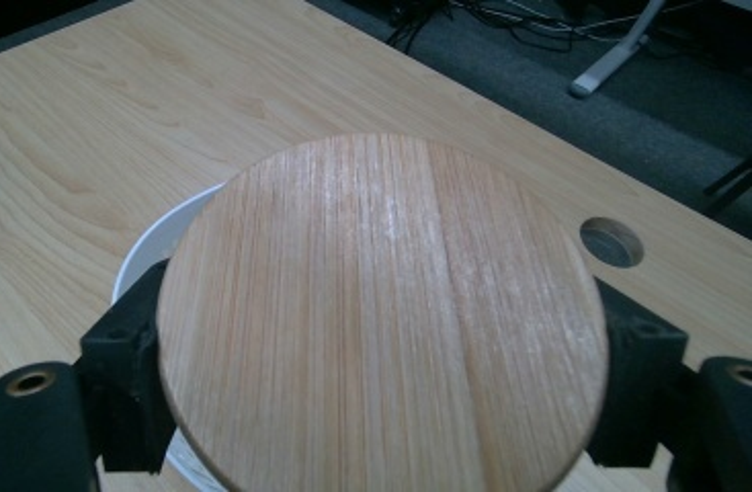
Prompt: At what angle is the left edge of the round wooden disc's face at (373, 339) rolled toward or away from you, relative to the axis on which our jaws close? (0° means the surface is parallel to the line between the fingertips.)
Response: 1° away

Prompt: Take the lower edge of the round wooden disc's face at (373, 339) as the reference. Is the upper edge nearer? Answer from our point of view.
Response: no

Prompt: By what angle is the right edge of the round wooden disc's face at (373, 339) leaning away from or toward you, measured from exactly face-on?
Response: 6° away

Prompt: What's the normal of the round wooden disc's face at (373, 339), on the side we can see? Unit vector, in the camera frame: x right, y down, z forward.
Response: [0.10, -0.54, -0.83]

